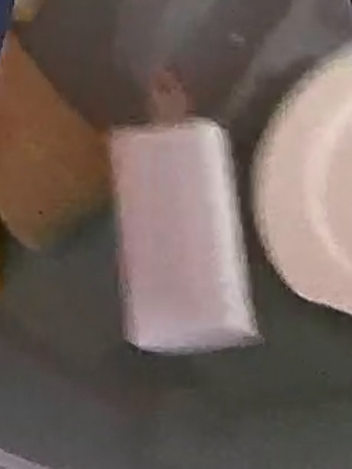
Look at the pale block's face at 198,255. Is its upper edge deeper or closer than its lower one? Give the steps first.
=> Normal (right, down, forward): [-0.17, -0.20, -0.96]
Result: Deeper
